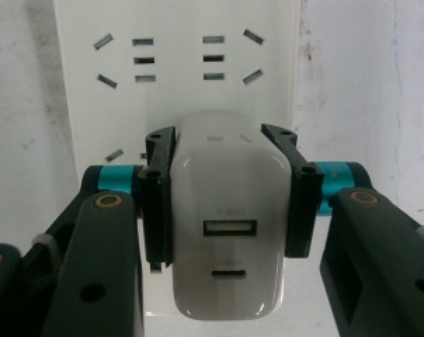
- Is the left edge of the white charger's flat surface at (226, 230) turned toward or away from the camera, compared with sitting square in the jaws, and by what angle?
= 1° away from the camera
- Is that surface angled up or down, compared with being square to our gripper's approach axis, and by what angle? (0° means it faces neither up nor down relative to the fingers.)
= 0°
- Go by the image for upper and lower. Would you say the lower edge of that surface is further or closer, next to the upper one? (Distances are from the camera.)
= Further
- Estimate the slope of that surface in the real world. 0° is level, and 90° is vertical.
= 2°
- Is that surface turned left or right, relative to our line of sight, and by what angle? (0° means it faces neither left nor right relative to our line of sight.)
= 6° right
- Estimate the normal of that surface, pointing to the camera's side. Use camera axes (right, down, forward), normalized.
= (0.05, 0.31, -0.95)
